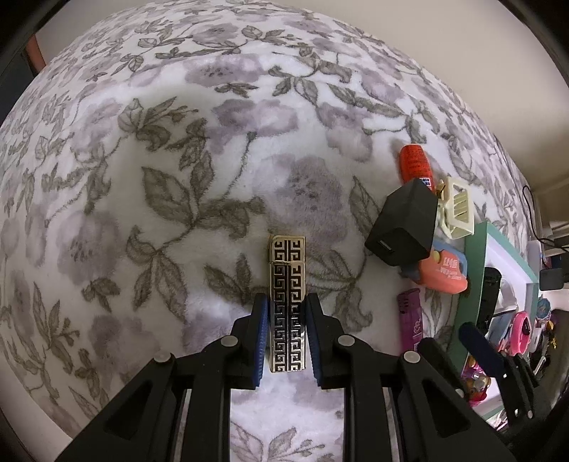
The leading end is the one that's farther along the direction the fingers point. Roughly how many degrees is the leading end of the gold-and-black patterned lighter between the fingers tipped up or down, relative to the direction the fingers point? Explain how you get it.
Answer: Ends: upper (288, 235); lower (286, 372)
Axis, lower to upper (right, down, forward): [0.01, -0.99, 0.13]
Fingers: [-0.02, -0.21, 0.98]
Result: Up by 70°
